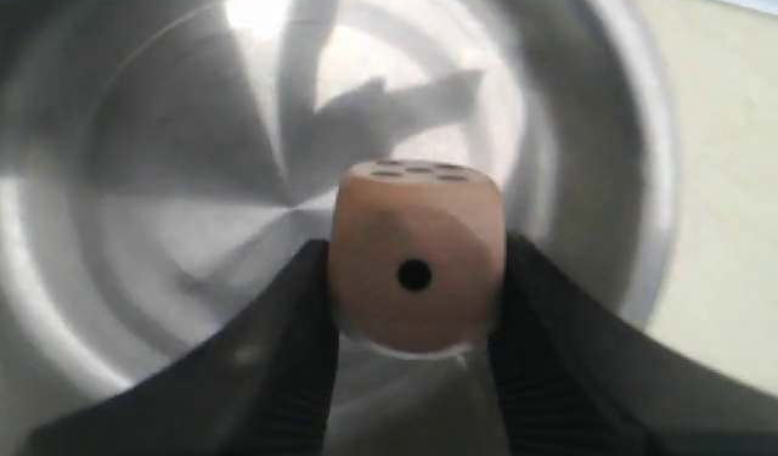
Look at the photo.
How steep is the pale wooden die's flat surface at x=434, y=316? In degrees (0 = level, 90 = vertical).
17°
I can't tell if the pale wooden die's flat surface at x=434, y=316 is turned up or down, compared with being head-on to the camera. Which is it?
down
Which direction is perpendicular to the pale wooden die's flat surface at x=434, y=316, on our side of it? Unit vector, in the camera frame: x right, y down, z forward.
[-0.07, 0.25, -0.97]
